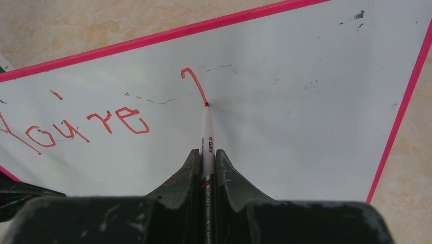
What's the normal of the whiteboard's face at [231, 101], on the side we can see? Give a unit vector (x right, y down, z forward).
[-0.01, 0.61, -0.79]

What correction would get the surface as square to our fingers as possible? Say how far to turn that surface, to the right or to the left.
turn it 1° to the right

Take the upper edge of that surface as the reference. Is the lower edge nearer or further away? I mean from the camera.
further away

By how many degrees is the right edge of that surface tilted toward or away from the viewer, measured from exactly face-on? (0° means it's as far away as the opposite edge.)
4° away from the viewer

